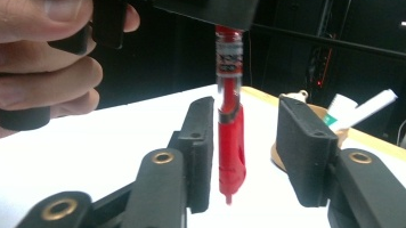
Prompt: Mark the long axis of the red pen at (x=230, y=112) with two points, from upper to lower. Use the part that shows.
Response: (x=227, y=25) and (x=233, y=203)

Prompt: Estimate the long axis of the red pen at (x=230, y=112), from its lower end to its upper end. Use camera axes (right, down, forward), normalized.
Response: [-0.07, -0.92, -0.38]

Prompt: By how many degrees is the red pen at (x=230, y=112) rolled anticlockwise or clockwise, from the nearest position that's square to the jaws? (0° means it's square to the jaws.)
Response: 3 deg anticlockwise

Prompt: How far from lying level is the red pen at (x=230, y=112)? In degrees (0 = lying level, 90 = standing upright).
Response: 80 deg

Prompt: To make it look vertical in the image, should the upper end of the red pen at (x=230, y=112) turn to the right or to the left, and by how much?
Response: turn it 2 deg right

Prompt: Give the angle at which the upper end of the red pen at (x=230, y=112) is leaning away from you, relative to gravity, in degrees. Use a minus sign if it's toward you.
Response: 2

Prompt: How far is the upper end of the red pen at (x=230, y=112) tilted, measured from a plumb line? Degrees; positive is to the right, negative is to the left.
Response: -10

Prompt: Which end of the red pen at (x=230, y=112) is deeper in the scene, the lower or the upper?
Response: lower

